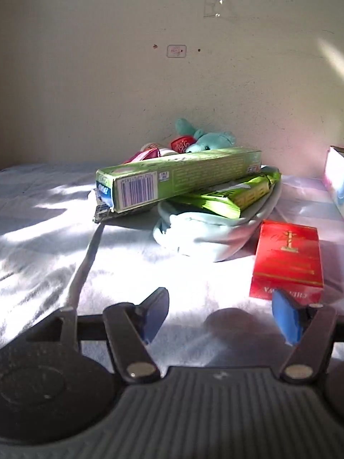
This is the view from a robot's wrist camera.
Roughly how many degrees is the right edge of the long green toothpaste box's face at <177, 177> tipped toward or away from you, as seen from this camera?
away by 38°
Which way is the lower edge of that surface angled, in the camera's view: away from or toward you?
away
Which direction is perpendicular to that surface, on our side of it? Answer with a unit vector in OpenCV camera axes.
(0.59, 0.31, -0.74)
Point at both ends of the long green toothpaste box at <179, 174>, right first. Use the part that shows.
<261, 157> and <98, 196>
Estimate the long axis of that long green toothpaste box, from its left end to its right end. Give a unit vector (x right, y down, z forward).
(0.81, -0.31, 0.50)
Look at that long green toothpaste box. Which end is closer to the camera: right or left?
left
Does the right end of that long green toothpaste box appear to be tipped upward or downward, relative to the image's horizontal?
up
